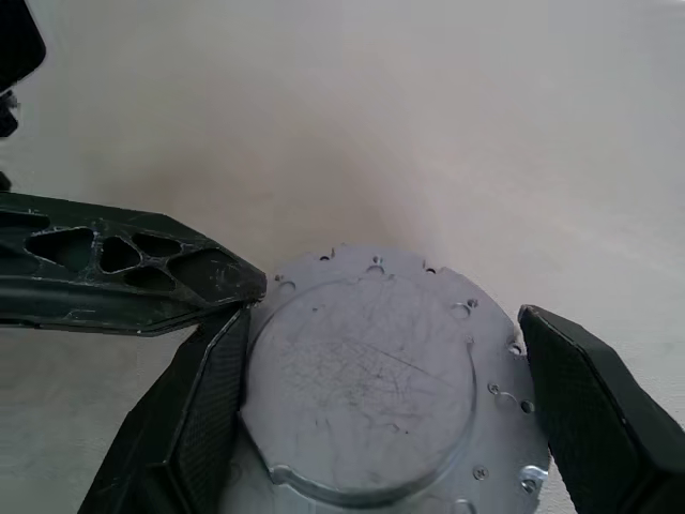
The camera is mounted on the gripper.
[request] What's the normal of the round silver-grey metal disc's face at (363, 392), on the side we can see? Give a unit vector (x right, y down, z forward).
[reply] [0.00, -0.66, -0.75]
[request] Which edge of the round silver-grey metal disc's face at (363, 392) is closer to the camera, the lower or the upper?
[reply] the lower edge
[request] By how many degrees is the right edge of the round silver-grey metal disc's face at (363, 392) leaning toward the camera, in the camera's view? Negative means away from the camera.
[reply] -3
